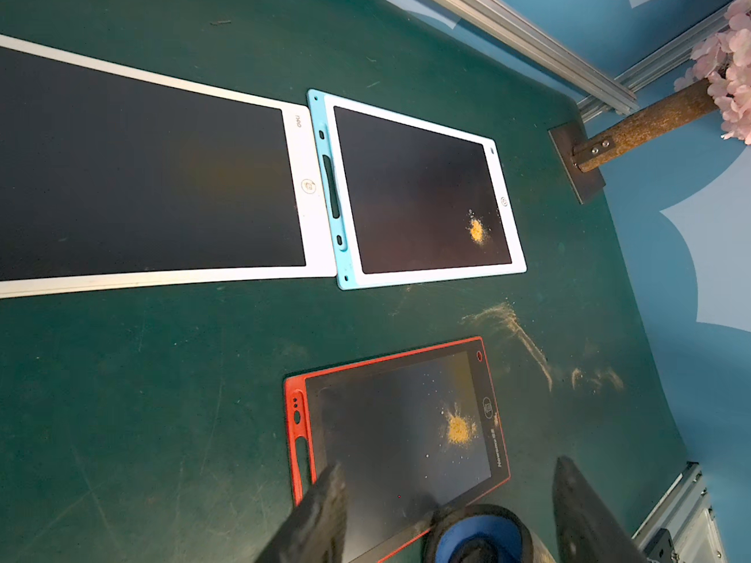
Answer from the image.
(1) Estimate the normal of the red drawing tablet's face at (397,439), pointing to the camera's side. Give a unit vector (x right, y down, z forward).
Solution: x=0.51, y=-0.20, z=-0.83
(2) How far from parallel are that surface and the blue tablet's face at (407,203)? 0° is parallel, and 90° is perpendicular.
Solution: 0°
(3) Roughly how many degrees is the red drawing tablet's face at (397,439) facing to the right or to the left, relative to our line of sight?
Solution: 34° to the right
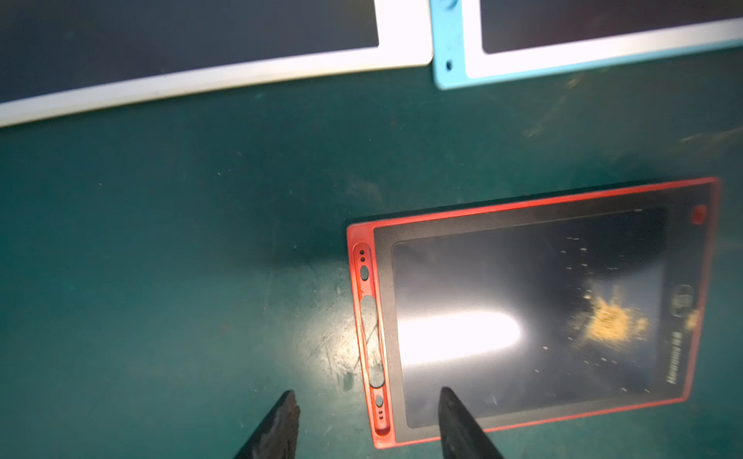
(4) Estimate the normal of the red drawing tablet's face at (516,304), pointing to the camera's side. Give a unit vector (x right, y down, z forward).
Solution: x=0.06, y=0.16, z=-0.99
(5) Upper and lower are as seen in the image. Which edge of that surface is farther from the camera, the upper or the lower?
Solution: The lower edge
